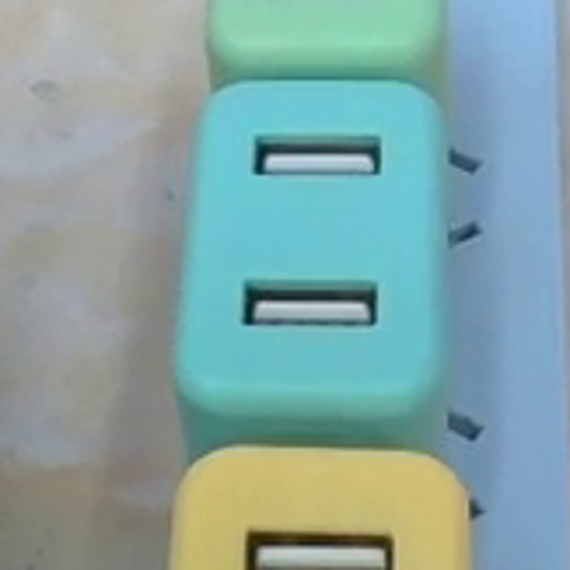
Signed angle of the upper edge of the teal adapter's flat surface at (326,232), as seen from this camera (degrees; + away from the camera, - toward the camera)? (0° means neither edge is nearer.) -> 39
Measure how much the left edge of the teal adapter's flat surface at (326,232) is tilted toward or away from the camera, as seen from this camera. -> 3° away from the camera
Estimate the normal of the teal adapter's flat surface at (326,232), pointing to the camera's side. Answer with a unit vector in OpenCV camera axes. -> x=-0.06, y=-0.60, z=-0.80
